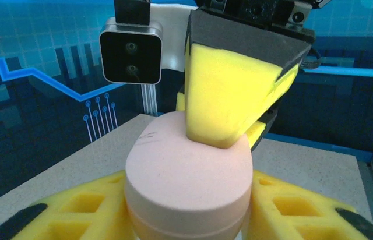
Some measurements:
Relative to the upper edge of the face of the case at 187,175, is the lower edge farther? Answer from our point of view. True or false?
False.
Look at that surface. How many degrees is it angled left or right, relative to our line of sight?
Right by 5 degrees.
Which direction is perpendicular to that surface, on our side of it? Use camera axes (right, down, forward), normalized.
(0.06, -0.85, -0.53)
